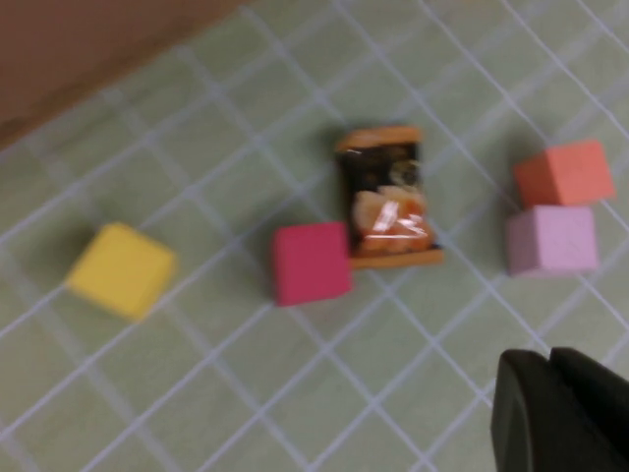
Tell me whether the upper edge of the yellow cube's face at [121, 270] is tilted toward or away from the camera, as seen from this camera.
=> away from the camera
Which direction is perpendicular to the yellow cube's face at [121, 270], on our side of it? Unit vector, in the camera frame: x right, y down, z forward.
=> (0.15, -0.25, -0.96)
